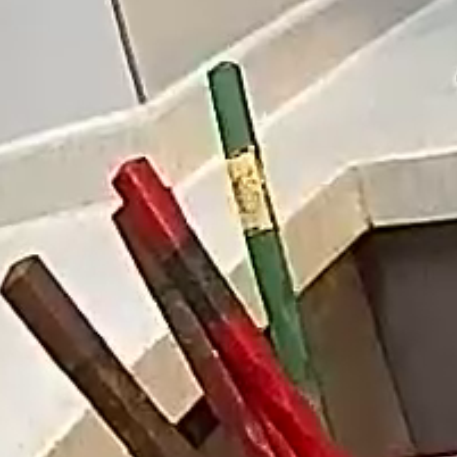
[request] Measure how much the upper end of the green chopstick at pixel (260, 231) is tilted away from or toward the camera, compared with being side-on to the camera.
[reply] Away by 7°
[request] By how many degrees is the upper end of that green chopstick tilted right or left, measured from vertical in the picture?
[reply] Left by 14°
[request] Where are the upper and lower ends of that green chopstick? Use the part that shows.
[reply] (220, 59) and (306, 401)
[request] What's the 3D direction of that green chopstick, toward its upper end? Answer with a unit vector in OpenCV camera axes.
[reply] (-0.29, -0.95, 0.13)
